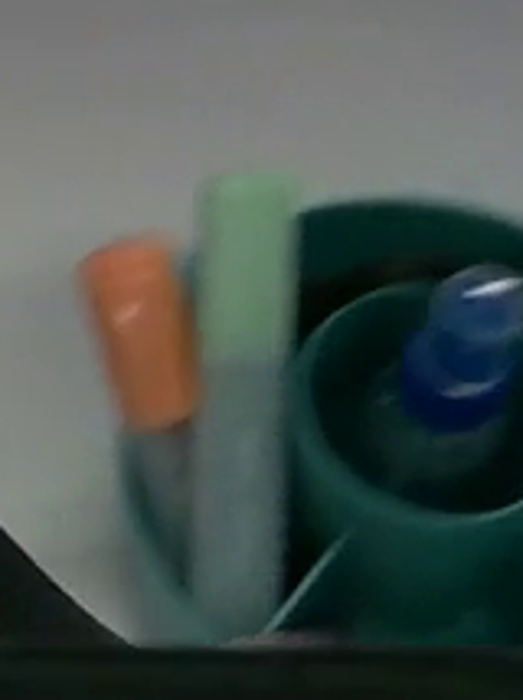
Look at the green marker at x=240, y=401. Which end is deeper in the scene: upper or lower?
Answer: The lower end
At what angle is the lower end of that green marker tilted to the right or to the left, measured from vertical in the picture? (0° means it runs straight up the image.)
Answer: To the left by 1°
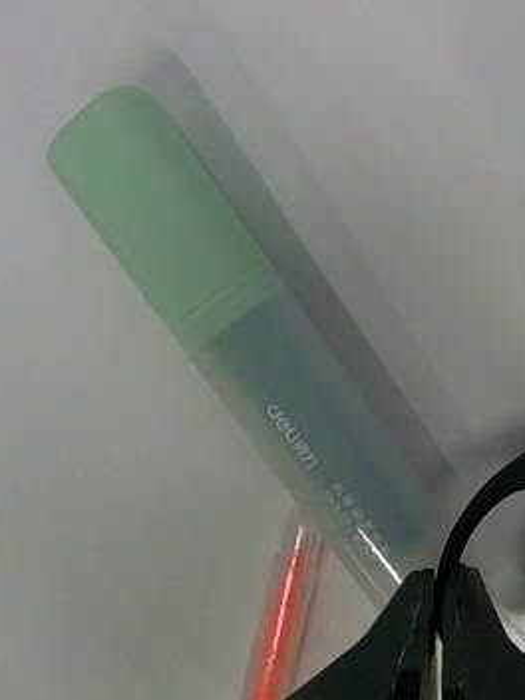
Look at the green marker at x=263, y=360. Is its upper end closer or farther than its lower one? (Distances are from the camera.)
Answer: Farther
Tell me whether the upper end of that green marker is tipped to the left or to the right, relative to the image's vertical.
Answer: To the left
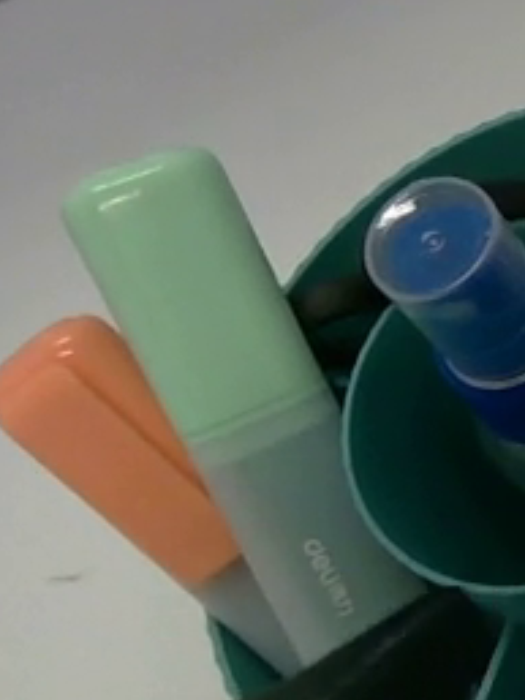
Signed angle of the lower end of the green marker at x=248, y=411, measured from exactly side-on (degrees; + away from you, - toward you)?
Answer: 3
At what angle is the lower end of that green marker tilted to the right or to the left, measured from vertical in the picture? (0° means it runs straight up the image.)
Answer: To the right by 26°
